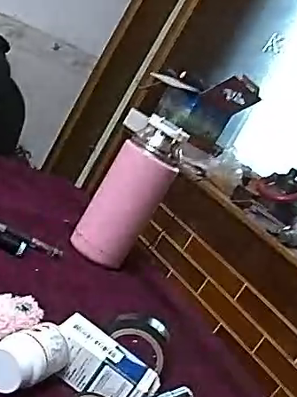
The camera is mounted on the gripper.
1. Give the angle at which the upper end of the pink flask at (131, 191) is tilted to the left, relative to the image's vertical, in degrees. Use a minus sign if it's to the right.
-29
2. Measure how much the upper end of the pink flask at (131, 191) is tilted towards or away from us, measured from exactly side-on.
towards by 2°
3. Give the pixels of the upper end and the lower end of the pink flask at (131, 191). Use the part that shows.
(169, 122) and (92, 261)
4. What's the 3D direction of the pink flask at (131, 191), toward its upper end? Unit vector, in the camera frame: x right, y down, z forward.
[0.50, -0.87, -0.03]
